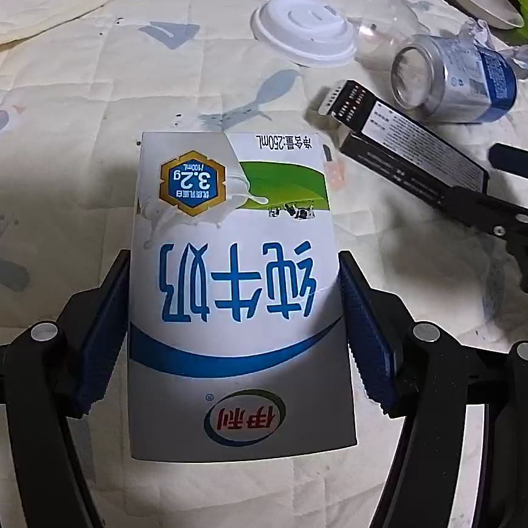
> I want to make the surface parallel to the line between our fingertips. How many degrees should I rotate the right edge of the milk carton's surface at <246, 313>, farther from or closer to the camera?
Turn it closer to the camera by 4 deg
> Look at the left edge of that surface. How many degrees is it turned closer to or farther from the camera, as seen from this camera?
Closer by 6 deg
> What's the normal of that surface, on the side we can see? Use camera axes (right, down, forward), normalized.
(0.15, -0.25, -0.96)
